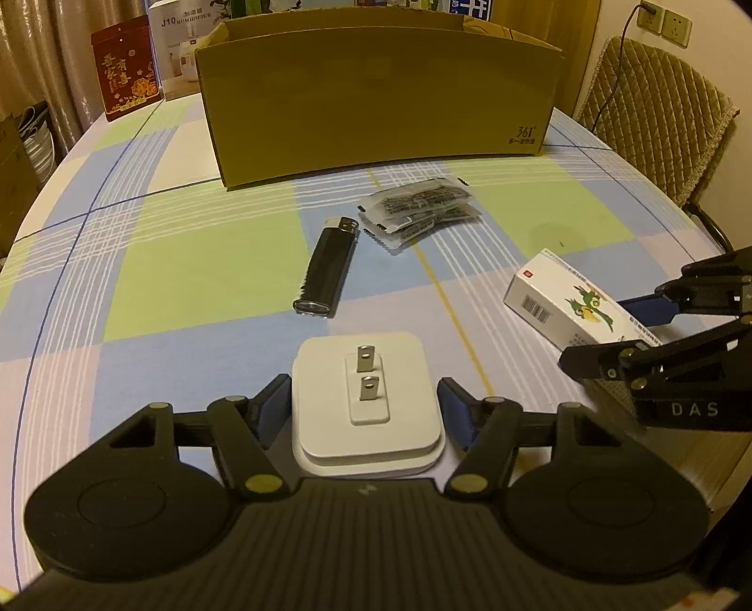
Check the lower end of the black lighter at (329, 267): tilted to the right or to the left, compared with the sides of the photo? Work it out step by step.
Ends: lower (312, 318); upper (346, 216)
Result: to the left
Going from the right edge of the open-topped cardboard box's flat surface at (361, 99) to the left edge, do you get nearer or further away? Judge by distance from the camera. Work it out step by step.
Normal (right, down, forward): x=0.29, y=0.79, z=-0.55
Result: nearer
